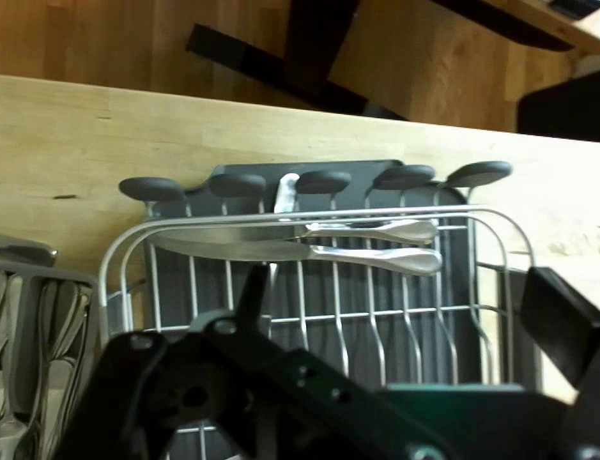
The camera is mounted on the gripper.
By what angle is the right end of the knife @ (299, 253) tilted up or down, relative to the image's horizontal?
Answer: 3 degrees down
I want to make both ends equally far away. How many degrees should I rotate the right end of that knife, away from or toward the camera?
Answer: turn it 3 degrees toward the camera
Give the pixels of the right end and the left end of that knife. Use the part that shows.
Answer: (441, 260) and (155, 247)
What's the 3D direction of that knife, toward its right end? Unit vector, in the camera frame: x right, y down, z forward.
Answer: (1.00, 0.05, 0.05)
